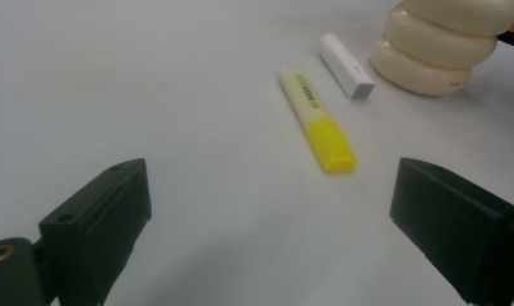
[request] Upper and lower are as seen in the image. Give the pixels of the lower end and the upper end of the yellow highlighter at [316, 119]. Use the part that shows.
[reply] [345, 172] and [286, 66]
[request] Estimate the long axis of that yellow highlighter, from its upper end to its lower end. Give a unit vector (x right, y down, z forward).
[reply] (0.23, 0.75, -0.62)
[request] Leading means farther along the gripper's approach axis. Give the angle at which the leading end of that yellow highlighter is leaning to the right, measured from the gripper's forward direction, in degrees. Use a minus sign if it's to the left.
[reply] -14
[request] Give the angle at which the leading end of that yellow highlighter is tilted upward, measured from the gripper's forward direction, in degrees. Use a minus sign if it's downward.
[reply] 32
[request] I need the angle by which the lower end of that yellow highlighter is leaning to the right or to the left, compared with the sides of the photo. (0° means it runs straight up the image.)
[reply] 29 degrees right
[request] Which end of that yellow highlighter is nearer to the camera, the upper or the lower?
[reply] lower
